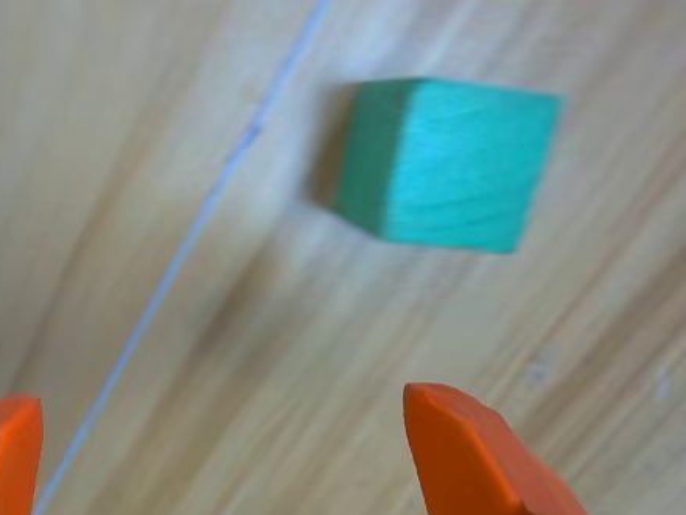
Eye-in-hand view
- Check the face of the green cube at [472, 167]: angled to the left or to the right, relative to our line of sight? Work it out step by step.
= Normal (right, down, forward): (0.32, 0.19, -0.93)
Result: To the right
